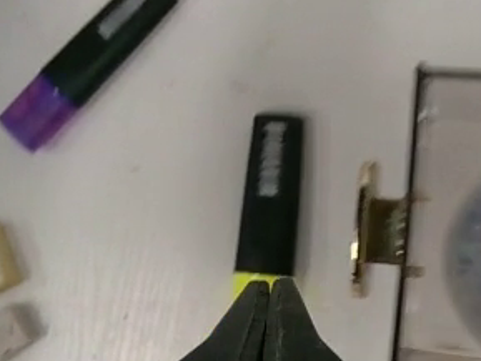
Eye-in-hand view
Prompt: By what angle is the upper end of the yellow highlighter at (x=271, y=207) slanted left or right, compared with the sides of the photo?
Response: Right by 6°

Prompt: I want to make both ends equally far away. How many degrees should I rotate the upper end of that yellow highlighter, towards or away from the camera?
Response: Turn it towards the camera by 6°

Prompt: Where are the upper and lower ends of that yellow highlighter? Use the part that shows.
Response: (x=281, y=114) and (x=260, y=299)

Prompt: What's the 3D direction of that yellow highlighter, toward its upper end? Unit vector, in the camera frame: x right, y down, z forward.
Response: x=0.12, y=-0.98, z=0.14

